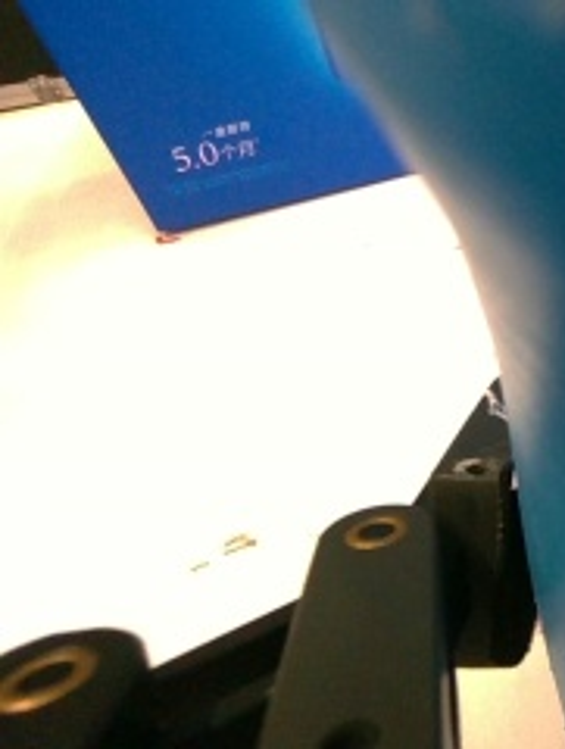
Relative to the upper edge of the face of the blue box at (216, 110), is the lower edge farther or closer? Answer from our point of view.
farther

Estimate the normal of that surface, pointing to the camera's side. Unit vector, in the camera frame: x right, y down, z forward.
x=0.08, y=0.57, z=-0.81

